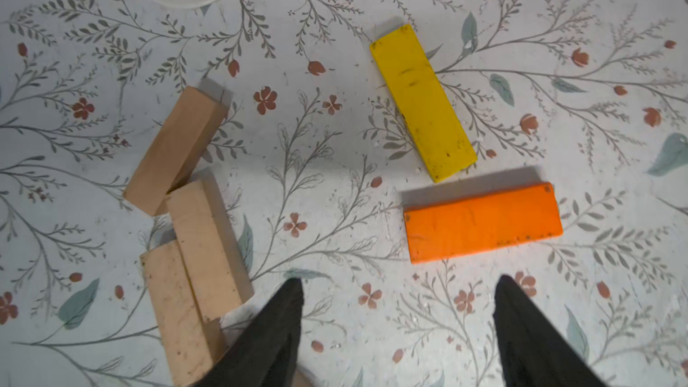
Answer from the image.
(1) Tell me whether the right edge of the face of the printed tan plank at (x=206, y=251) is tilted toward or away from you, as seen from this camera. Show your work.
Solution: Normal (right, down, forward): x=-0.19, y=0.10, z=-0.98
Result: toward
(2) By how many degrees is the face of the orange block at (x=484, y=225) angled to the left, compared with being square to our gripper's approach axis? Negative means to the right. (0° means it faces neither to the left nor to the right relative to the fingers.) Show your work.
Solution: Normal (right, down, forward): x=-0.21, y=0.10, z=-0.97
Fingers: x=0.14, y=-0.64, z=0.76
Result: 3
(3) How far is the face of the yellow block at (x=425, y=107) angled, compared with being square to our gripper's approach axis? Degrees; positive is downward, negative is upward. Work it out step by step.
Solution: Normal (right, down, forward): x=-0.21, y=0.10, z=-0.97
Fingers: x=0.14, y=-0.64, z=0.76
Result: -34
